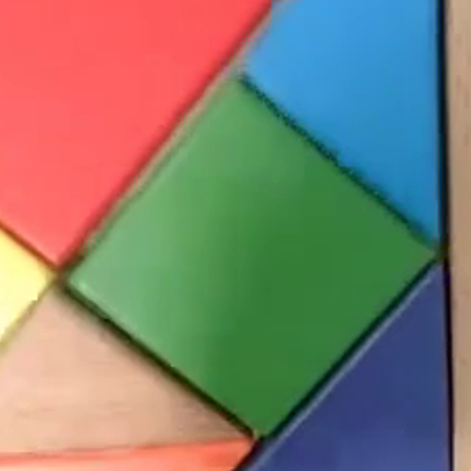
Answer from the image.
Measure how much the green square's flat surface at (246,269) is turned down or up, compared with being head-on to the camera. down by 13°
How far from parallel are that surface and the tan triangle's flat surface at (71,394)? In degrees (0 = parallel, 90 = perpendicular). 2°
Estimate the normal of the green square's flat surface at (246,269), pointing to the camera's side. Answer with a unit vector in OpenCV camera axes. [-0.06, 0.19, -0.98]
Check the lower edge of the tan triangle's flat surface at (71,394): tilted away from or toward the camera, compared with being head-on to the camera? away
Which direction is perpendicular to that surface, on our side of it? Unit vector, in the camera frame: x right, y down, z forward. [-0.04, 0.18, -0.98]
